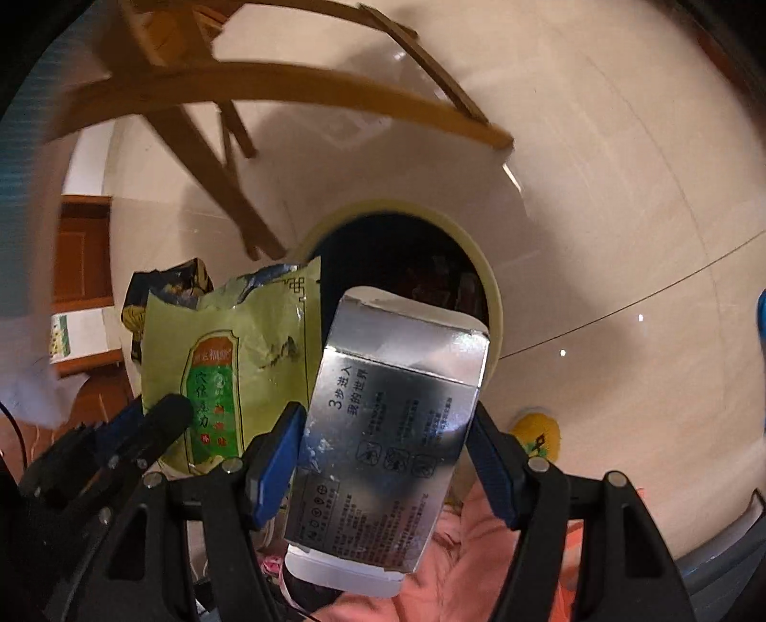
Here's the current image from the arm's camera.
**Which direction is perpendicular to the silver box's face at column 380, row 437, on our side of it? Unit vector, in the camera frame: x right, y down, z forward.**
(-0.05, -0.24, -0.97)

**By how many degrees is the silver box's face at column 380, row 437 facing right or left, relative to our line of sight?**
3° left

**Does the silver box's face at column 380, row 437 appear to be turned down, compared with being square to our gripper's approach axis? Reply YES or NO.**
NO

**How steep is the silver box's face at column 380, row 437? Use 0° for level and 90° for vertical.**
27°

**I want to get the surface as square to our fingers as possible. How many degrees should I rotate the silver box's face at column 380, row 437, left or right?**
turn it 3° right

